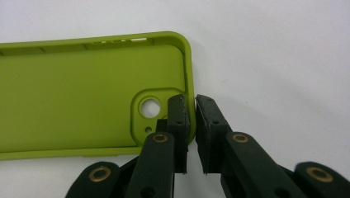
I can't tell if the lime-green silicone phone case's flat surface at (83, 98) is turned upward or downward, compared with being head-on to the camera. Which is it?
Up.

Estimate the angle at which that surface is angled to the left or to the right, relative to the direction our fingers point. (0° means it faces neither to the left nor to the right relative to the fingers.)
3 degrees left.

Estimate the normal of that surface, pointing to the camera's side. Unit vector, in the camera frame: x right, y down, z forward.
x=-0.03, y=-0.22, z=-0.98

